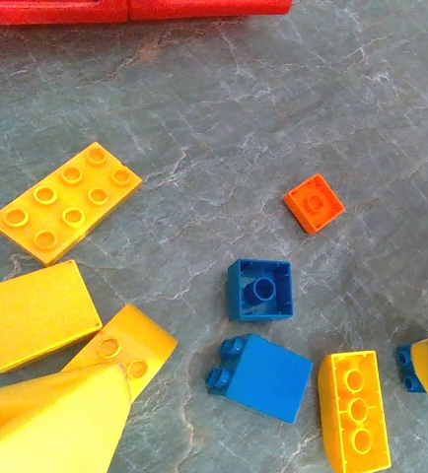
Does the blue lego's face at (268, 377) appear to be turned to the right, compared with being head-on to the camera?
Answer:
yes
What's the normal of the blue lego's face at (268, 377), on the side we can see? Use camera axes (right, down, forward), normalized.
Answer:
(0.27, -0.30, -0.91)
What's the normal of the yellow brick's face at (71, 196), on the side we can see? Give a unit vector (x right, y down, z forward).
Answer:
(0.27, -0.31, -0.91)
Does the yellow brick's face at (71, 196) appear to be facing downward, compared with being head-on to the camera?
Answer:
no
